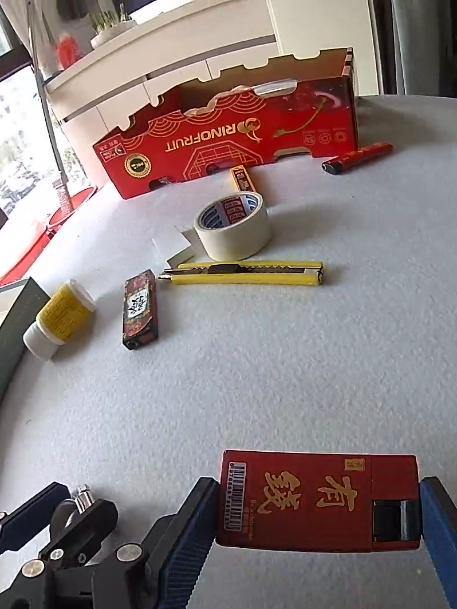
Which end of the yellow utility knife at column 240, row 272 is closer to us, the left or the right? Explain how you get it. Ends: right column 322, row 274; left column 158, row 276
Axis, left to right (right, down, forward): x=0.86, y=0.03, z=-0.50
Result: the right end
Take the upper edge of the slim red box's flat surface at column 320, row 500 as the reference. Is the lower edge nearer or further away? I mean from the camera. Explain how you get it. Normal (right, down, forward): x=-0.21, y=-0.69, z=-0.69
Result: nearer
